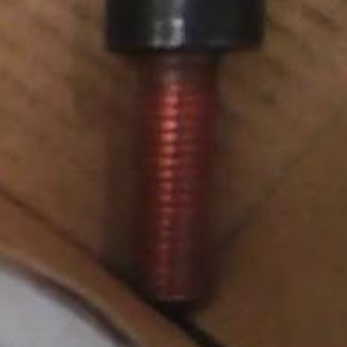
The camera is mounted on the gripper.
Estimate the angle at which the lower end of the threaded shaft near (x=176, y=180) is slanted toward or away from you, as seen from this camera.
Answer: away by 7°
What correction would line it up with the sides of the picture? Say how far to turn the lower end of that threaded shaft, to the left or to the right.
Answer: turn it right by 2°
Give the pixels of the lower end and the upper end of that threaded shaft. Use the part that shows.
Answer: (x=172, y=307) and (x=181, y=53)
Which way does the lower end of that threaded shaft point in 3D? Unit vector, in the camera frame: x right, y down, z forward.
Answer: (-0.04, 0.99, 0.11)
